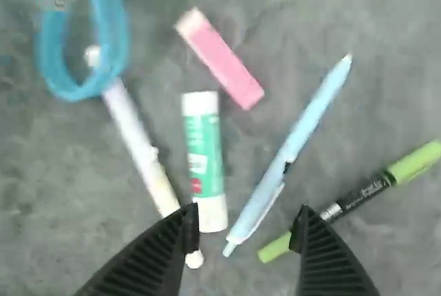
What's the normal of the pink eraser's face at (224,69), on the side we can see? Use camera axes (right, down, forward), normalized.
x=0.12, y=0.08, z=-0.99
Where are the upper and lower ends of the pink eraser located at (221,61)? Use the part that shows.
(184,13) and (254,105)
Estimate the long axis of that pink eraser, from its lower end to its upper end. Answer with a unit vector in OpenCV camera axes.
x=-0.63, y=-0.76, z=-0.16
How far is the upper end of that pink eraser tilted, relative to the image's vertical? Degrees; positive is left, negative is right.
37
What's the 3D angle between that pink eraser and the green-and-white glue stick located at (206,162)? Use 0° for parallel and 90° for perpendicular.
34°
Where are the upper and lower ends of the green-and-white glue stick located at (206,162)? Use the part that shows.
(198,90) and (213,232)
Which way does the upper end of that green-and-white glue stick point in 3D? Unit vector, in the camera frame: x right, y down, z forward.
x=-0.10, y=-0.99, z=-0.04
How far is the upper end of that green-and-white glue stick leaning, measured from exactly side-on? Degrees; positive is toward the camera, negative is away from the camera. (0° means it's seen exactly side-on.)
5
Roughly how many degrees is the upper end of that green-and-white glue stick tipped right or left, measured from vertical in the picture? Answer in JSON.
{"direction": "left", "degrees": 6}
